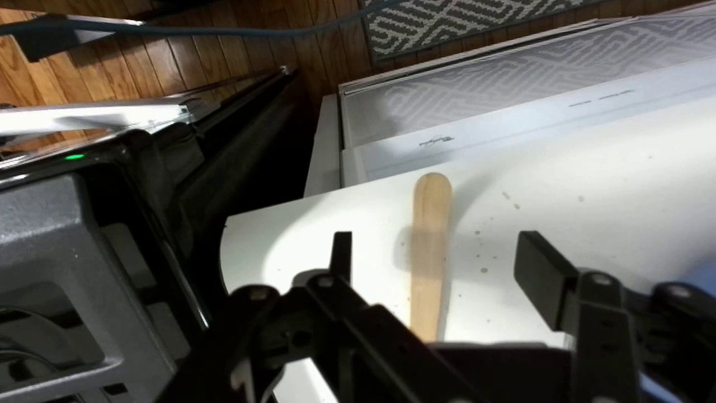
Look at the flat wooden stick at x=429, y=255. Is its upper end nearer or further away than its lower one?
nearer
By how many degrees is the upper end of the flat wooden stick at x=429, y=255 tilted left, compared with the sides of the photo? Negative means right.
-3
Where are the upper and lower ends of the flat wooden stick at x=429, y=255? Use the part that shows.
x=434, y=173 and x=423, y=341
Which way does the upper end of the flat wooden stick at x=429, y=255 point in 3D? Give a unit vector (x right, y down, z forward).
(0.00, -0.95, -0.32)
